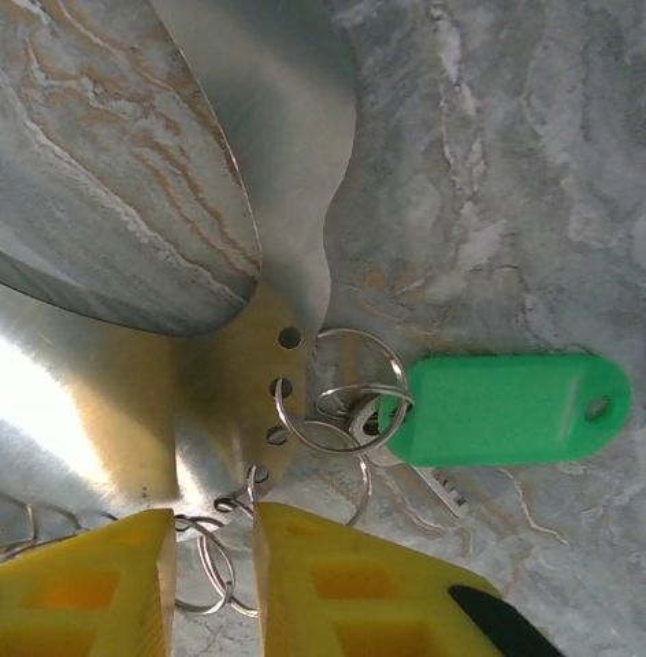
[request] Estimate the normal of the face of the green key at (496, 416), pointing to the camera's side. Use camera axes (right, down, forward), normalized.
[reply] (0.25, 0.29, -0.92)
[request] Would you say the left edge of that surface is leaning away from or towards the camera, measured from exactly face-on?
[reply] towards the camera
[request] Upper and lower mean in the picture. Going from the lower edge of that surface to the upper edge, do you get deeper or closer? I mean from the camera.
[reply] closer
